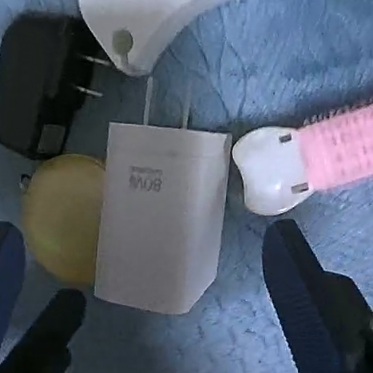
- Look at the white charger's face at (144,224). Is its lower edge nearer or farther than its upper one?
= Farther
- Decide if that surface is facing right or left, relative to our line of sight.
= Left
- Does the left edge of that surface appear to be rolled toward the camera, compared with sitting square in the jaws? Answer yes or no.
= No
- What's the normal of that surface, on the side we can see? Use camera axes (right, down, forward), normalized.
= x=-0.24, y=0.08, z=-0.97
